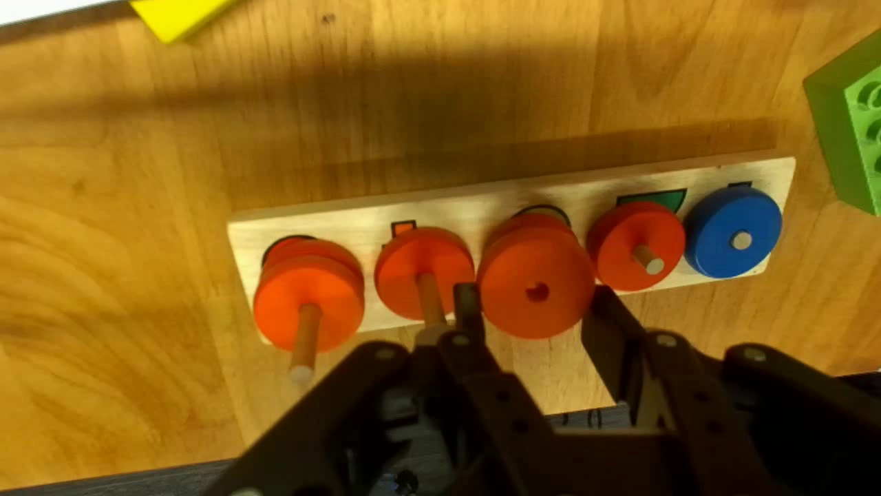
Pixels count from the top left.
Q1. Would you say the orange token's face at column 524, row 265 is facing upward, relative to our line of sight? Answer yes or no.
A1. no

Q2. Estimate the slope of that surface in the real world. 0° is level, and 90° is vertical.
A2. 13°

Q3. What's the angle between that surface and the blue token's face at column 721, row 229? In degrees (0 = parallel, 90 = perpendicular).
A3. 12°

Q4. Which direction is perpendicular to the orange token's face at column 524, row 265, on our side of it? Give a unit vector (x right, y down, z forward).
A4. [0.01, 0.29, -0.96]

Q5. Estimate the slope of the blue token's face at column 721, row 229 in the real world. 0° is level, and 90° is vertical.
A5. 2°

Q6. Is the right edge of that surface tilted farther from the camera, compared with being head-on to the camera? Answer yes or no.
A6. yes

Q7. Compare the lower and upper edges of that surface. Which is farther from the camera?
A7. the lower edge

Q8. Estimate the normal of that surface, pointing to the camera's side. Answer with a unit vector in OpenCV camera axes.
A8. [0.11, 0.45, -0.89]

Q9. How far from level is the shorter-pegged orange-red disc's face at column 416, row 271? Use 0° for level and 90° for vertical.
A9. 4°

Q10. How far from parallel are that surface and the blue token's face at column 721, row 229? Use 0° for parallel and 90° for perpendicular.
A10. 2°

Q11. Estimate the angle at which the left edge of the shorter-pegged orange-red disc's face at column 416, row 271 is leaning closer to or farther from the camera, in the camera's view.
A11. closer to the camera by 4°

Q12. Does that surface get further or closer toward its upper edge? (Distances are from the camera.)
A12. closer

